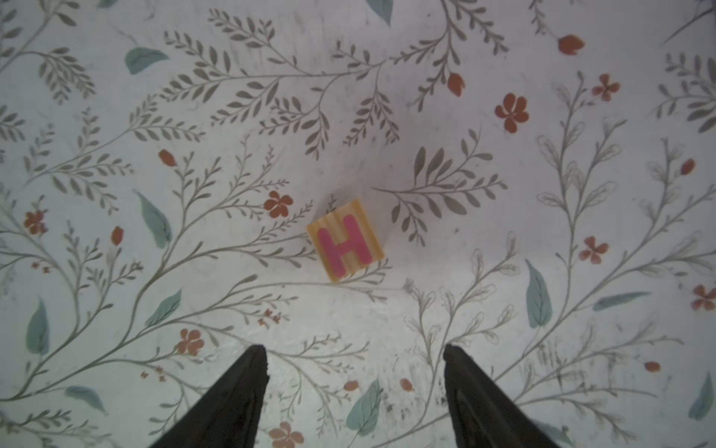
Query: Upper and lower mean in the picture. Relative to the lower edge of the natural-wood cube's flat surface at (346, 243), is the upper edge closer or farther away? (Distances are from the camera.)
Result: Closer
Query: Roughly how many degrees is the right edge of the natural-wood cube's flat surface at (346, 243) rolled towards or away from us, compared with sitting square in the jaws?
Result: 3 deg towards us
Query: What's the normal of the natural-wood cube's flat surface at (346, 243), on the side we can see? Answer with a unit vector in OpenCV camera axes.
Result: [-0.04, 0.12, -0.99]
